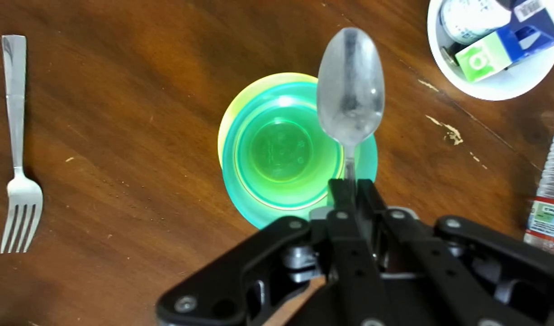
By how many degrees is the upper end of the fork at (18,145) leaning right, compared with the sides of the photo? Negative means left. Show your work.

Ends: upper (11,33); lower (26,252)
Result: -4

